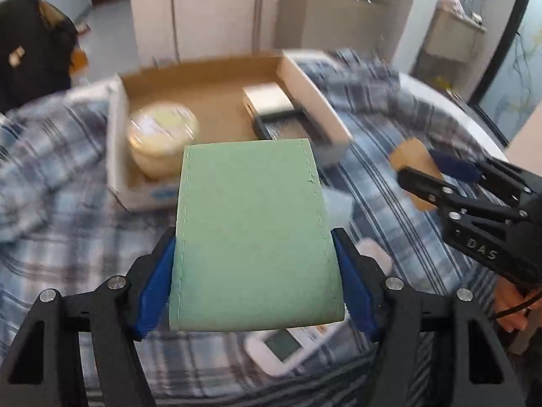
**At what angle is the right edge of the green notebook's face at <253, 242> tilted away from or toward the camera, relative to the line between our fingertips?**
1 deg toward

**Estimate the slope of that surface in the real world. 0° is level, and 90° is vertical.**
6 deg

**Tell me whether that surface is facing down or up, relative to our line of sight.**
up

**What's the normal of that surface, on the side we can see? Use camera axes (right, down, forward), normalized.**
[0.04, -0.48, -0.88]

